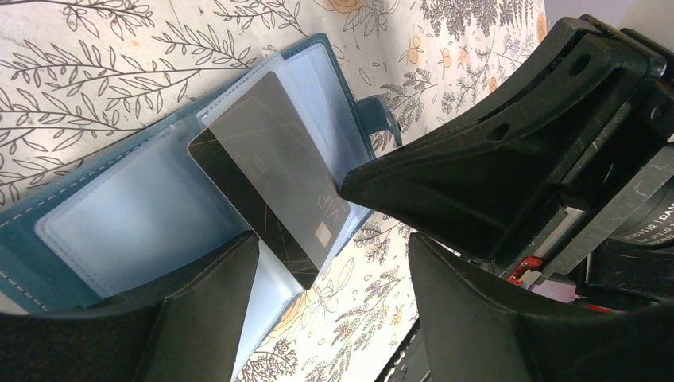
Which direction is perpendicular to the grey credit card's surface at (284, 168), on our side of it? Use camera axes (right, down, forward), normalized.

[0.76, 0.04, -0.65]

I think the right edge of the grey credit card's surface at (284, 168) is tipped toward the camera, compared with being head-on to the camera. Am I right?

no

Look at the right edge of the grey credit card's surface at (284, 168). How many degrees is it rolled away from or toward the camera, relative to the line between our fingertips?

49 degrees away from the camera

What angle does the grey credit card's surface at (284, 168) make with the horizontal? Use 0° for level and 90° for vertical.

5 degrees

